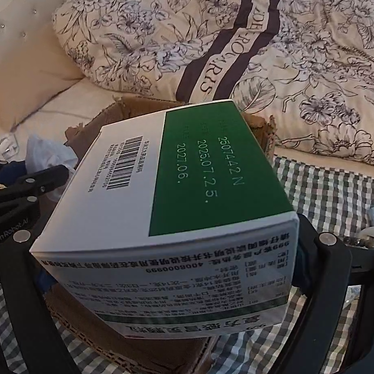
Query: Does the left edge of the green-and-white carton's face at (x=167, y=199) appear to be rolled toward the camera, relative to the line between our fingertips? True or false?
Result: false
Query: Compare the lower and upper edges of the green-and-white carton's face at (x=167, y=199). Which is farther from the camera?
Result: the upper edge
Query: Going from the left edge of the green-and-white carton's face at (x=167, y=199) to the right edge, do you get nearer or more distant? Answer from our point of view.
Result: nearer
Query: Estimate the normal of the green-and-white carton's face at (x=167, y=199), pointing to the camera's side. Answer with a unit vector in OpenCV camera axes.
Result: [-0.21, -0.77, -0.60]
